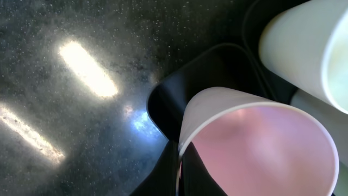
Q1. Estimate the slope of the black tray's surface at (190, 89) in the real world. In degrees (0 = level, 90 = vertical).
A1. 1°

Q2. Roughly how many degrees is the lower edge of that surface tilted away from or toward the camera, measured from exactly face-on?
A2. 14° away

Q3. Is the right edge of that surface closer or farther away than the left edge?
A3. farther away

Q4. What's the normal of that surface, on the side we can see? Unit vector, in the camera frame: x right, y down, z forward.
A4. (0.12, 0.29, -0.95)

